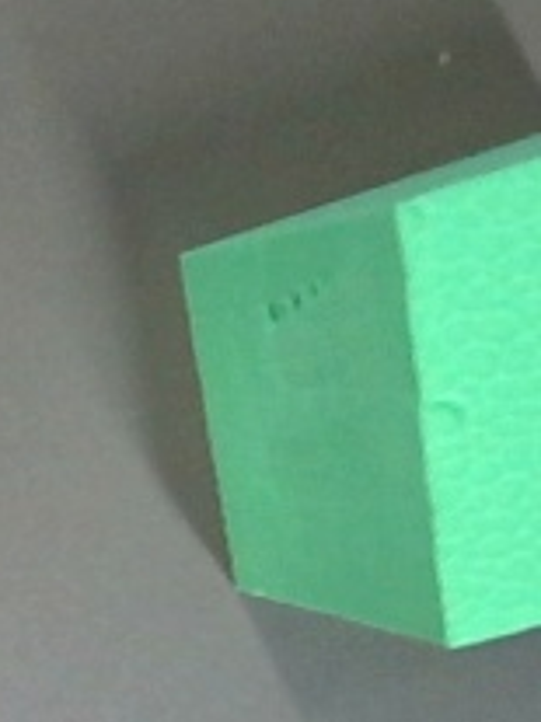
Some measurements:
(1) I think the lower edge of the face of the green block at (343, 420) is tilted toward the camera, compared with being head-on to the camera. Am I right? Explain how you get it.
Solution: Normal (right, down, forward): x=-0.87, y=0.23, z=-0.43
Result: no
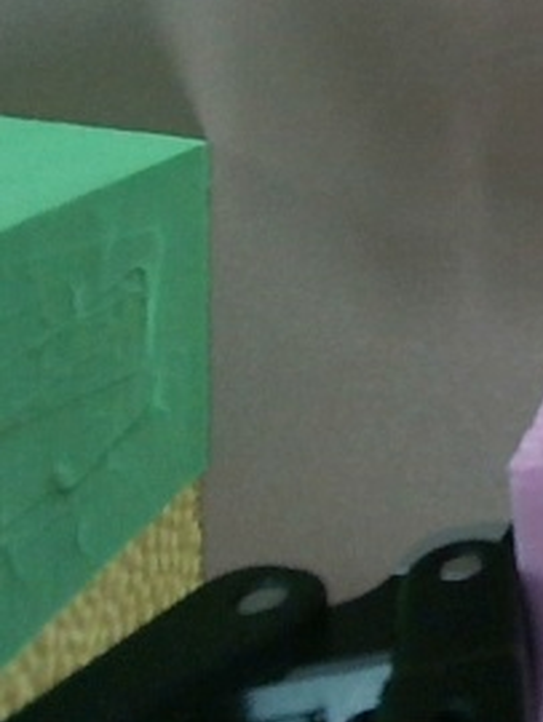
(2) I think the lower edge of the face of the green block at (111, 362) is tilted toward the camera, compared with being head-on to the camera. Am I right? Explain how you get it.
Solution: Normal (right, down, forward): x=0.91, y=0.14, z=-0.38
Result: no
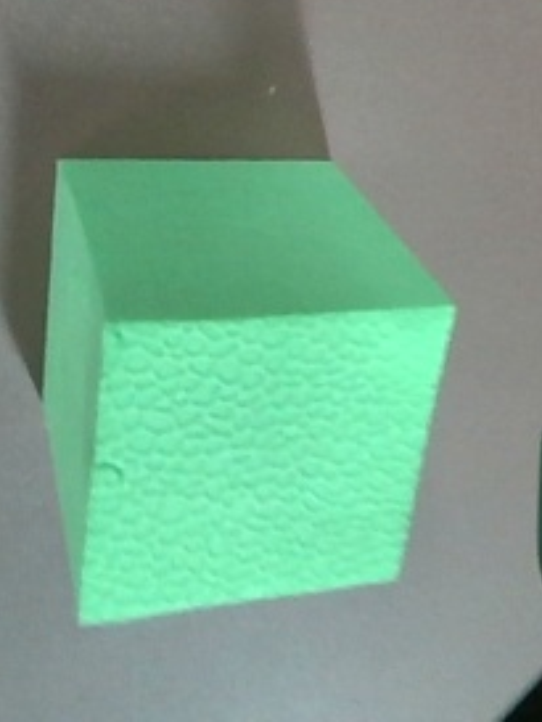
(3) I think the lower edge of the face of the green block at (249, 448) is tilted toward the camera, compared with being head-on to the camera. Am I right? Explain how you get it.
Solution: Normal (right, down, forward): x=0.27, y=0.55, z=-0.79
Result: no
